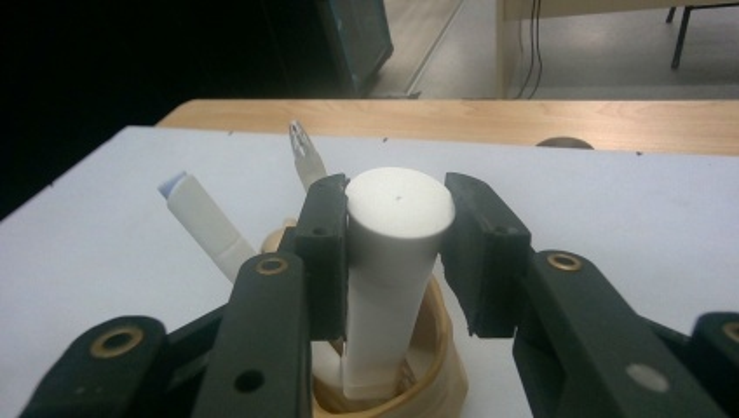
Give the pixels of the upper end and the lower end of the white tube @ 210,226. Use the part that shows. 170,179 and 248,270
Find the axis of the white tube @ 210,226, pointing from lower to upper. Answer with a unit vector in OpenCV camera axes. [-0.53, -0.79, -0.33]
